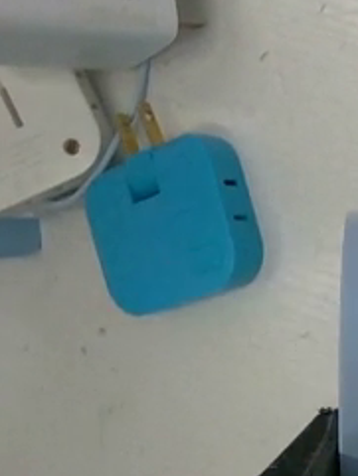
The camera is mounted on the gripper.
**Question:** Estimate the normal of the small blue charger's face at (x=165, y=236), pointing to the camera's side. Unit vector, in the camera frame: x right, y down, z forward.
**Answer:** x=-0.70, y=0.06, z=-0.72

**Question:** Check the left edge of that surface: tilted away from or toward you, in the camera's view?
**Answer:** Away.

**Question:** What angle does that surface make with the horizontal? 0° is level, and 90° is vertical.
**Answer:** 1 deg.

